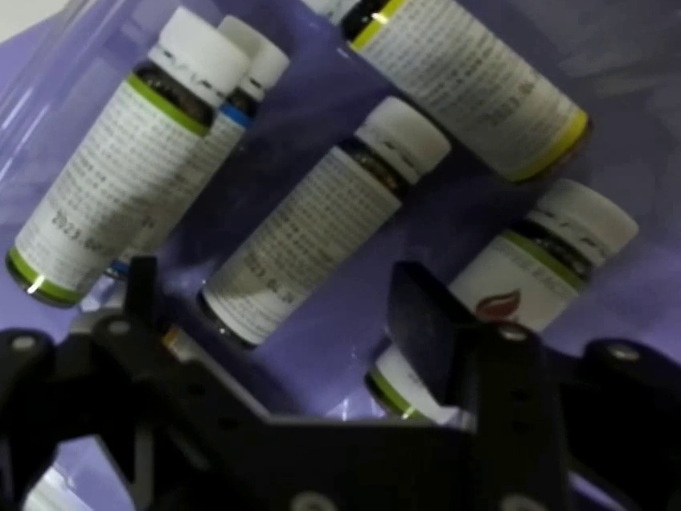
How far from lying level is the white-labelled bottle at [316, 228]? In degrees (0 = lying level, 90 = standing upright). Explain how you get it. Ends: upper [421, 114]; lower [220, 333]
Axis, lower to upper (right, down, forward): (0.67, -0.73, -0.13)
Up: (0.12, 0.24, -0.96)
Result: 2 deg
